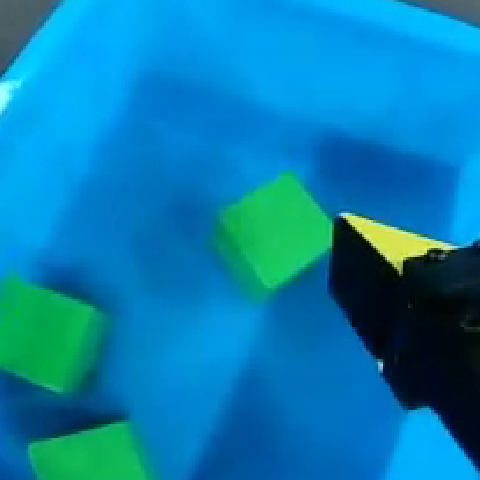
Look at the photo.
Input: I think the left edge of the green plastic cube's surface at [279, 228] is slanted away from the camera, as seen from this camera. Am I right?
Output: Nope
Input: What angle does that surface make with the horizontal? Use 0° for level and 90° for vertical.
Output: 8°
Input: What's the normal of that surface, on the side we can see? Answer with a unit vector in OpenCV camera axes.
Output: (0.09, -0.15, -0.99)
